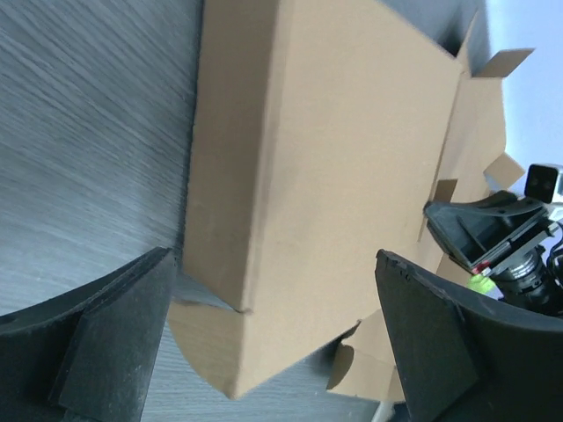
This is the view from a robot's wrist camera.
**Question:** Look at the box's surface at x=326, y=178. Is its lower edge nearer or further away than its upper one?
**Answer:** Further away

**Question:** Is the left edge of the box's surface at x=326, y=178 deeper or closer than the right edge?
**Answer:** Closer

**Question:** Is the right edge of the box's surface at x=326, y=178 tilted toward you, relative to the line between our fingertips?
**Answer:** No

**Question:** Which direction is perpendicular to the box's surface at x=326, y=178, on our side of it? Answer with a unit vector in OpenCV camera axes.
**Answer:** x=0.73, y=0.25, z=-0.64

